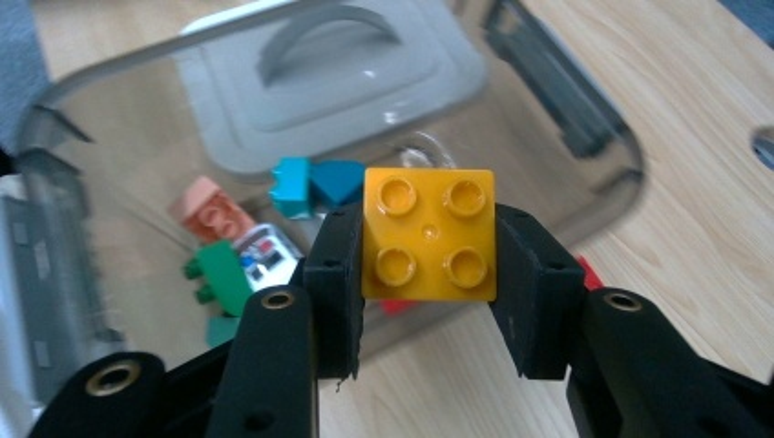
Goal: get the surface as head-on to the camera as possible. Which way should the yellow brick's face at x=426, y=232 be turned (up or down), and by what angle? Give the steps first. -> Normal (right, down, forward): x=-0.01, y=-0.10, z=-1.00
Result: turn it 4° down
